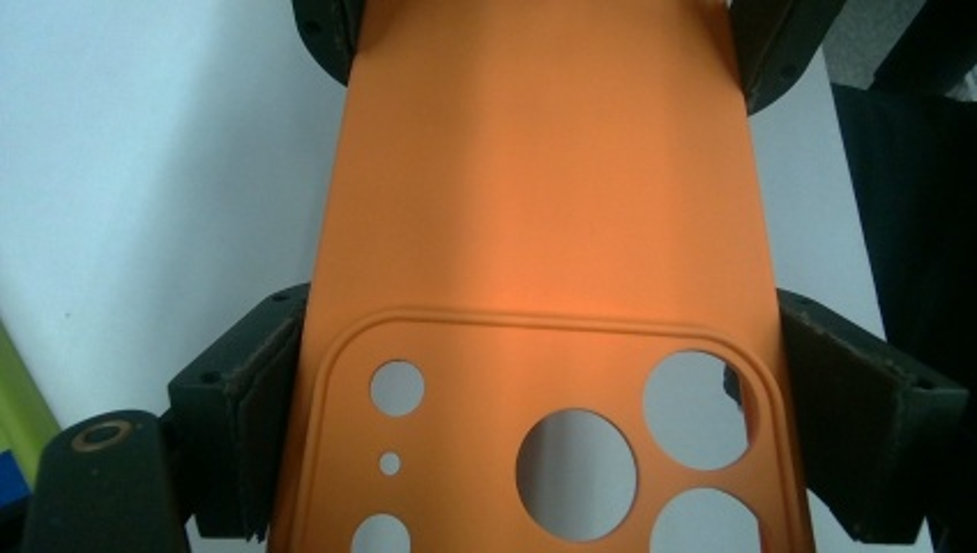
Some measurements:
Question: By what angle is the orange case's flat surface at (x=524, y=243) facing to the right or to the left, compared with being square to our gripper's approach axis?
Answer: right by 2 degrees

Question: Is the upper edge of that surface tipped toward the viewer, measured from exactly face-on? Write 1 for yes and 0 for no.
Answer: 0

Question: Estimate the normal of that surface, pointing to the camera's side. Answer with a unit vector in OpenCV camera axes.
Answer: x=0.02, y=-0.34, z=-0.94

